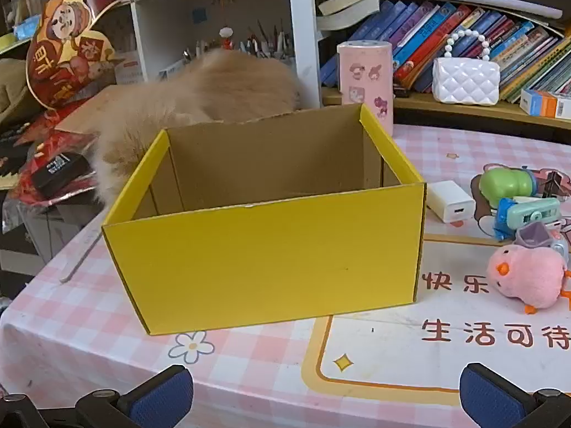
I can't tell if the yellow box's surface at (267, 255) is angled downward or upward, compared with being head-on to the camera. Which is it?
Downward.

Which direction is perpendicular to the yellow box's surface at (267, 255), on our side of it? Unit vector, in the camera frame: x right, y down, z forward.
x=0.05, y=0.52, z=-0.85

